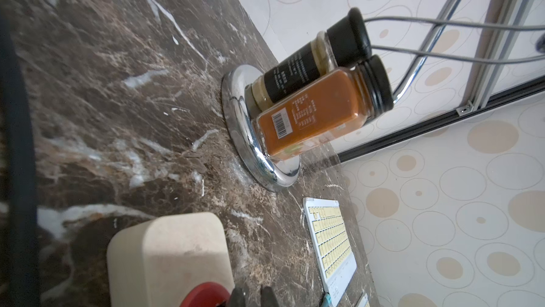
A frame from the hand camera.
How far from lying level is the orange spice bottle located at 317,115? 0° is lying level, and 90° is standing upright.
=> 87°
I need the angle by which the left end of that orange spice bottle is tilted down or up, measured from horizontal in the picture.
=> 28° down
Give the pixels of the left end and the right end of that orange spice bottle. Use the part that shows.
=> 262,144 and 388,78
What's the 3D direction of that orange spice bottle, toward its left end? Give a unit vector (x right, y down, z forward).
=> x=-0.86, y=0.39, z=0.33
